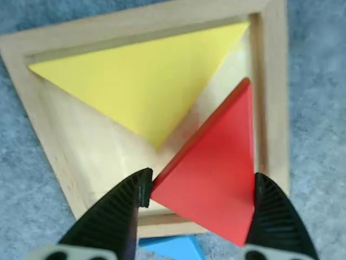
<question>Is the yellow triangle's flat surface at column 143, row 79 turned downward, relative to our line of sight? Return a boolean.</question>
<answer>True</answer>
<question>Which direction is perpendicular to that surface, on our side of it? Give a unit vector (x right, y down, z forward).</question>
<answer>(-0.04, 0.41, -0.91)</answer>
